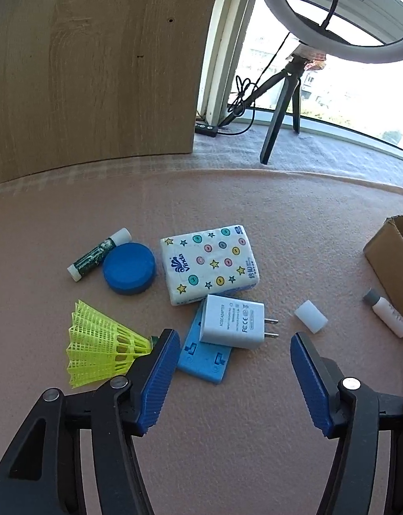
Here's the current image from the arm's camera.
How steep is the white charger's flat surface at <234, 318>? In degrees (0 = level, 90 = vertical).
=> 4 deg
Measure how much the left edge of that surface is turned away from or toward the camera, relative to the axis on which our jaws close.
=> toward by 15 deg
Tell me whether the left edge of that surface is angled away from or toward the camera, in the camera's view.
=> toward
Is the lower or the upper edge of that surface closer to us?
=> lower
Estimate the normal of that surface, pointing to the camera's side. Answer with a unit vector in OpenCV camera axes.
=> x=0.16, y=-0.59, z=-0.79
